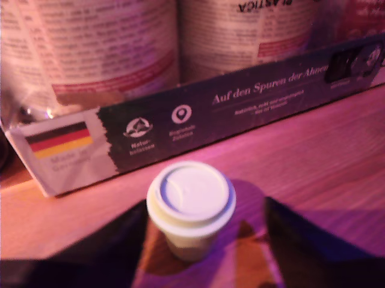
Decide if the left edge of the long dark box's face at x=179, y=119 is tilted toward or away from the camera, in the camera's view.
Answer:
Toward.
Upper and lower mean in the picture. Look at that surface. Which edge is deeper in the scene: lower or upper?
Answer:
Lower.
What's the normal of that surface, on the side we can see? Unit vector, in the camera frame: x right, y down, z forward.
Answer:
[0.44, 0.63, -0.64]
